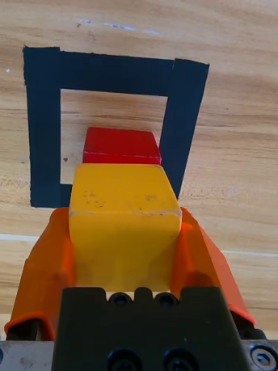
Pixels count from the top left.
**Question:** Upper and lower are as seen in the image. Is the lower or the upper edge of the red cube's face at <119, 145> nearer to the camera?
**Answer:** Lower

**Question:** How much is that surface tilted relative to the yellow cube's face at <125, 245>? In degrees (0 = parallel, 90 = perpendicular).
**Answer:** 90°

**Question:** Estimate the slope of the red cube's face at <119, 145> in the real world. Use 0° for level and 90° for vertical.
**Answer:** 89°

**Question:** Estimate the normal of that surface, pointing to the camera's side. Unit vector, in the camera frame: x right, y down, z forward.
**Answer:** [0.12, -0.88, -0.45]

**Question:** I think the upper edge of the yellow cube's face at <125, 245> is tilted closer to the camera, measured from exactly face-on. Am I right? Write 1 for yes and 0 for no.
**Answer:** 1

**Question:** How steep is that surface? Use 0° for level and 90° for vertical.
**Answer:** 2°

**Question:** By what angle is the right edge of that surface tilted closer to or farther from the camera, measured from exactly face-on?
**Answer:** 5° farther

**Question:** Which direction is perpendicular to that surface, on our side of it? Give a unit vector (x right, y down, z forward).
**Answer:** [0.10, 0.47, -0.88]

